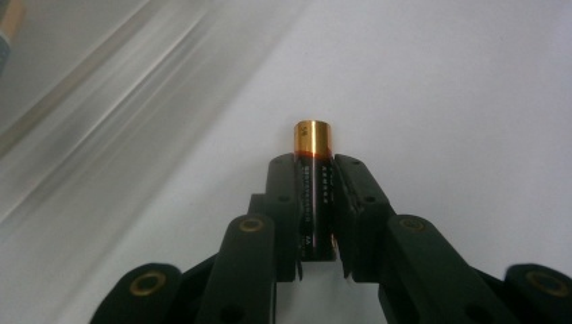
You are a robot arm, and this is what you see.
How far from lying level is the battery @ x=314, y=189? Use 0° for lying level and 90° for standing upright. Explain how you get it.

Ends: upper x=312, y=120; lower x=316, y=261
Axis, lower to upper (right, down, forward): x=-0.01, y=-0.98, z=0.20
Up: x=0.08, y=-0.25, z=-0.97
Result: 3 degrees

